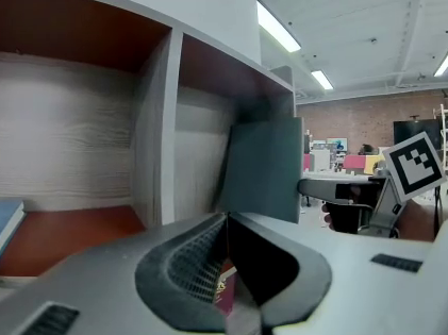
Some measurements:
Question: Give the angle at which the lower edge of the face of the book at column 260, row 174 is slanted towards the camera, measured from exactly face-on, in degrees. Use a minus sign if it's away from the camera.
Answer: 5

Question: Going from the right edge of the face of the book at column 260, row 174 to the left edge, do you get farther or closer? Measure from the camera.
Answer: Farther.

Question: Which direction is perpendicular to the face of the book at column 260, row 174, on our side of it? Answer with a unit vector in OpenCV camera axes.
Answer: [-0.63, -0.13, -0.77]

